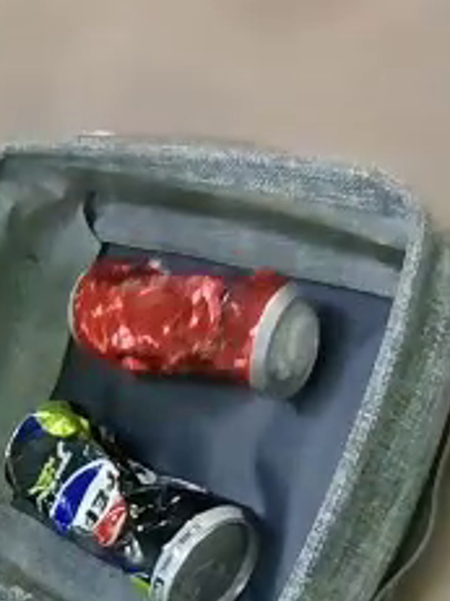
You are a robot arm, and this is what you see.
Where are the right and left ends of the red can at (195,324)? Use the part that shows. (318,344) and (72,306)
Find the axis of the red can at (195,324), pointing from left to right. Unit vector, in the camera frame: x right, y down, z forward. x=0.82, y=0.09, z=-0.57
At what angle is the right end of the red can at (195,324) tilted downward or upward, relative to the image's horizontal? Downward by 9°.
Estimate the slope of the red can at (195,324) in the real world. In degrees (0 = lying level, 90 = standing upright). 4°.
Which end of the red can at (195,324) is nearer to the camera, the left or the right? The right end.
